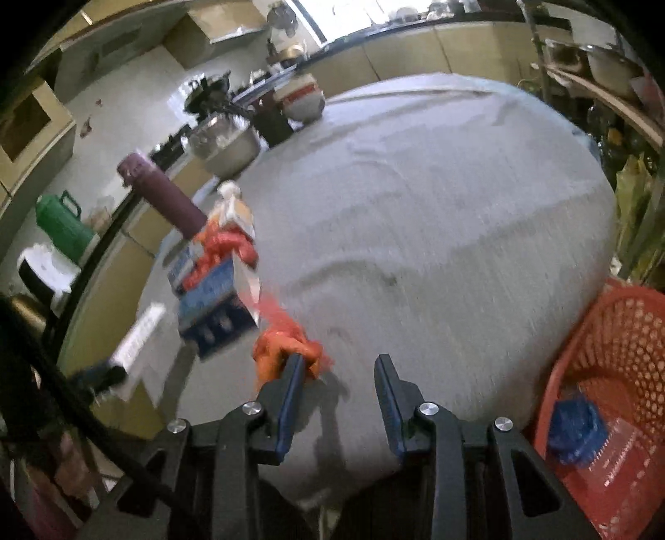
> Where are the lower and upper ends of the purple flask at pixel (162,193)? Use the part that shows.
(199,231) and (126,155)
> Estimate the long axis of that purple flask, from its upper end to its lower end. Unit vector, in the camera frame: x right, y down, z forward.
[0.42, 0.58, 0.70]
